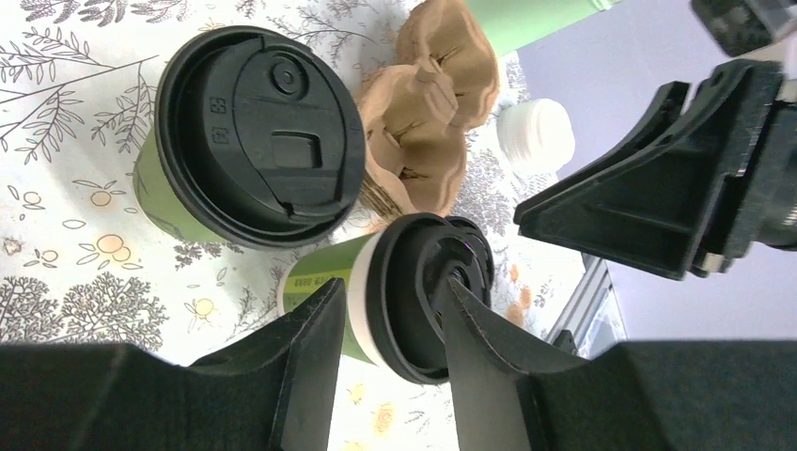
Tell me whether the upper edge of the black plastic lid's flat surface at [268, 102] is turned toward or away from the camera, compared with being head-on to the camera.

away

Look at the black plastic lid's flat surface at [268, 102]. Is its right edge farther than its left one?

yes

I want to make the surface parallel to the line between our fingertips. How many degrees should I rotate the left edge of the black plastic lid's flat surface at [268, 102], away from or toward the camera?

turn it away from the camera by 47 degrees

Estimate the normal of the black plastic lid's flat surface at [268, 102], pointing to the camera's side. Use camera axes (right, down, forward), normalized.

x=0.73, y=-0.15, z=-0.67

